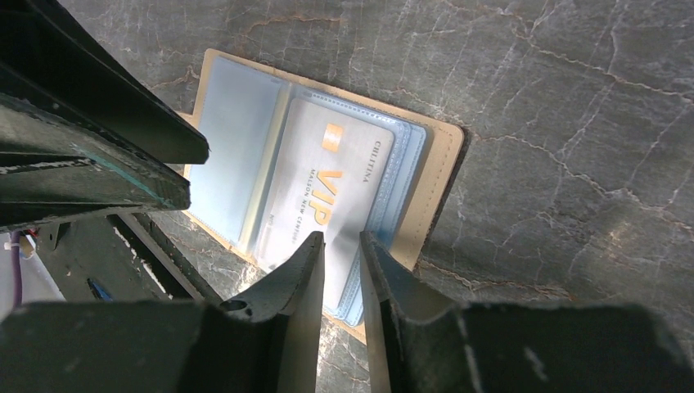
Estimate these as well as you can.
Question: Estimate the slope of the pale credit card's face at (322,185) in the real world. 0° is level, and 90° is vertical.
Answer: 0 deg

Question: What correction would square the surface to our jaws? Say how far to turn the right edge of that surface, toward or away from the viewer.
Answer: turn it 32 deg away from the viewer

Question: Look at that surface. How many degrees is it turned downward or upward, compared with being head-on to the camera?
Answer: 2 deg down

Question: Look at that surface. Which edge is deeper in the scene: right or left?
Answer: left

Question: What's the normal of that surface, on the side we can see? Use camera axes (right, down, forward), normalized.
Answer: (-0.53, 0.05, -0.85)

